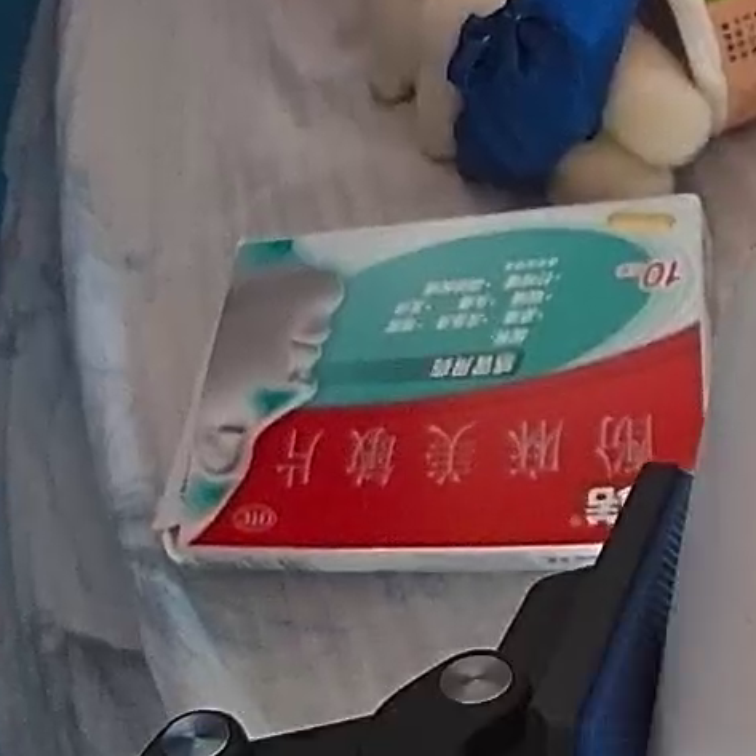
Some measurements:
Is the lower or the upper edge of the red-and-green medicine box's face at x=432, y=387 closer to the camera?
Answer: lower
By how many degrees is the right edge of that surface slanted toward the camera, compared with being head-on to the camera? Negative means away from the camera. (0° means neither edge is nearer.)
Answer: 24
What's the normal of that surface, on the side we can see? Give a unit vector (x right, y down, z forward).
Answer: x=-0.41, y=-0.45, z=-0.79
